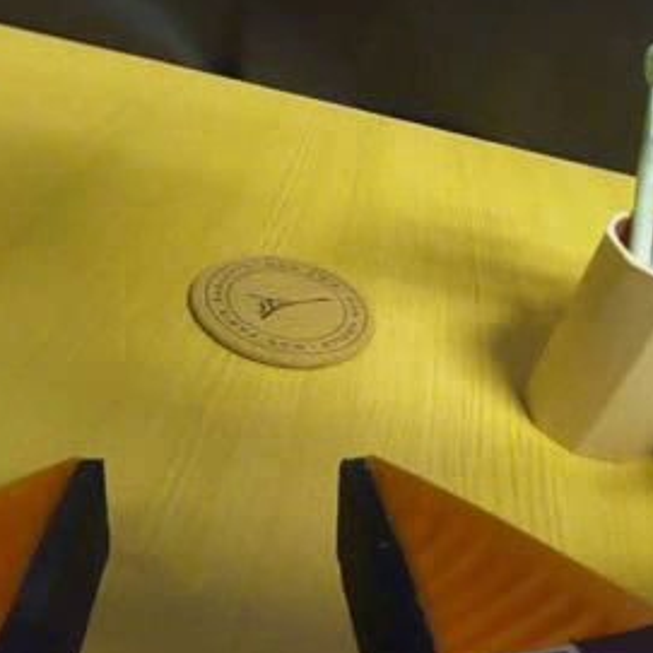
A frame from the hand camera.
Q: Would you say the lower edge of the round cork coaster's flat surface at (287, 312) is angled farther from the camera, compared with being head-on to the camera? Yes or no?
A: No.
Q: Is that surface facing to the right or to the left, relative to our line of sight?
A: Right.
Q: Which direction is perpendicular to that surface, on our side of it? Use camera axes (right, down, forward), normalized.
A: [0.25, -0.76, -0.60]
